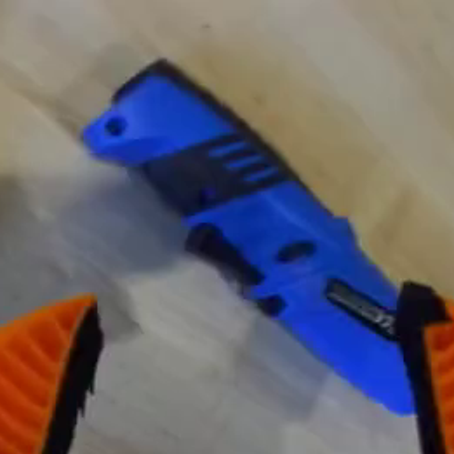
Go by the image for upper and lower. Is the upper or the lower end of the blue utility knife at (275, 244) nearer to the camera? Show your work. Ends: lower (421, 404); upper (128, 82)
Axis, upper to lower (right, down, forward): (0.67, 0.71, 0.22)
Result: The upper end
